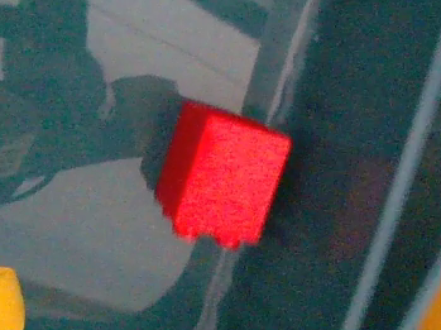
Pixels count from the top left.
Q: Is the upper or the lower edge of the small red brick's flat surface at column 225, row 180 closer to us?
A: the upper edge
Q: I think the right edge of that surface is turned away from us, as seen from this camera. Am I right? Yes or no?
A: yes
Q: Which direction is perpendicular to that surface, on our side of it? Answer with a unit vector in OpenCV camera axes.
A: x=0.29, y=0.28, z=-0.92
